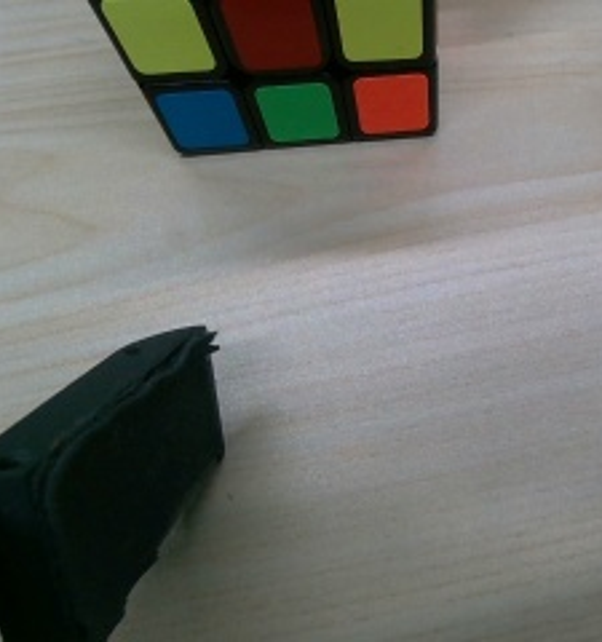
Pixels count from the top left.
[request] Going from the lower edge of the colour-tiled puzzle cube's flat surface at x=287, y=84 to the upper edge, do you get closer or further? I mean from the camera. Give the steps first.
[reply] Normal (right, down, forward): (0.00, 0.90, -0.44)
Result: Closer.
